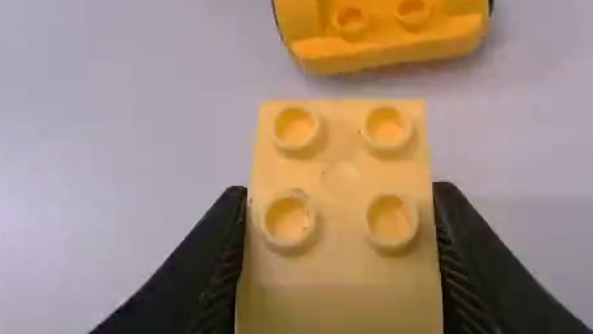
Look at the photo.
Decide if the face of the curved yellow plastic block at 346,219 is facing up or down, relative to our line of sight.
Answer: up
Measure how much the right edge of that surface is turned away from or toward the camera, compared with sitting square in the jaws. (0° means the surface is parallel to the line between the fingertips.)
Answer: 0°
